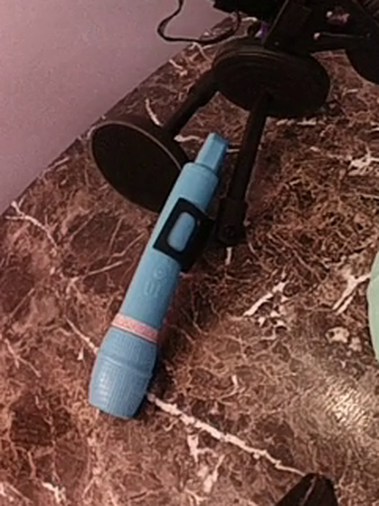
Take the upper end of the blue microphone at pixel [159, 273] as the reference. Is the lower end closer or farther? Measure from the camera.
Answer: closer
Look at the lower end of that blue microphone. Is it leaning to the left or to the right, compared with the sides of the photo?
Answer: to the left
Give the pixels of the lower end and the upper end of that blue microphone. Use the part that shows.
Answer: [110, 414] and [221, 138]
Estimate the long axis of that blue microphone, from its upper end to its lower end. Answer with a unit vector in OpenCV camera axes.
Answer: (-0.39, 0.89, -0.24)
